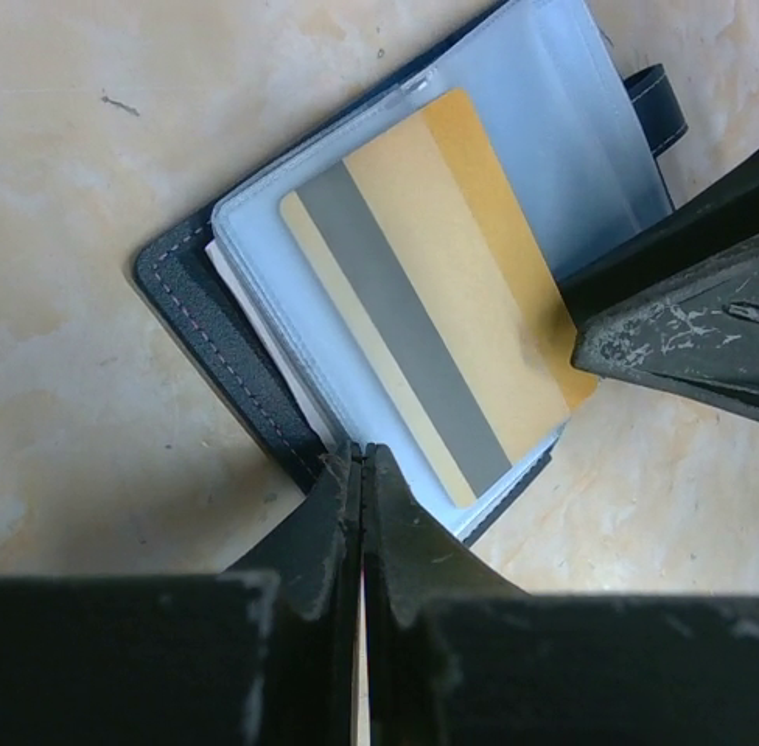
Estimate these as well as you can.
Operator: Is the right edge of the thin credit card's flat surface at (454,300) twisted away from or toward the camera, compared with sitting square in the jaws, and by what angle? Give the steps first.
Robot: Normal (right, down, forward): [0.49, 0.05, -0.87]
Line between the fingertips: [1.00, 0.00, 0.03]
Result: 28° away from the camera
